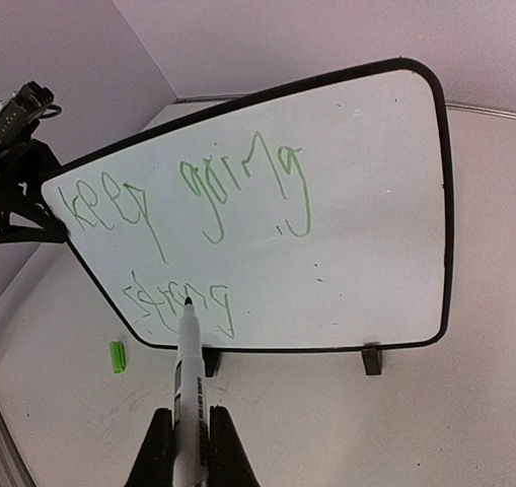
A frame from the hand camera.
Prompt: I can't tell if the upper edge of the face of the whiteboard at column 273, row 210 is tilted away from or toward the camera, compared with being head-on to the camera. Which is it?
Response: Toward

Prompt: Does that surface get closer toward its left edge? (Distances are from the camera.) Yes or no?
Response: No

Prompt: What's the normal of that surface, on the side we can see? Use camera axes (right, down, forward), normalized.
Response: x=-0.23, y=0.61, z=-0.76

